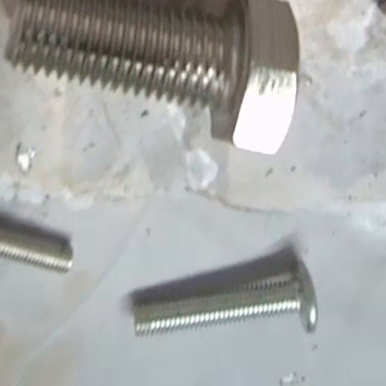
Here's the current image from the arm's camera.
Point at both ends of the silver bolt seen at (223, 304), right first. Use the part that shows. (313, 287) and (133, 322)
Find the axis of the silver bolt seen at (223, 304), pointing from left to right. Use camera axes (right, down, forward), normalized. [0.98, -0.15, 0.11]
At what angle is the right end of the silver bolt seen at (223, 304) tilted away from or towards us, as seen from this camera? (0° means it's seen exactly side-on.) Away by 7°.
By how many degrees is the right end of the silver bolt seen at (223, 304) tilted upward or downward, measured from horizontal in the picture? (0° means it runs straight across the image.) Up by 11°.
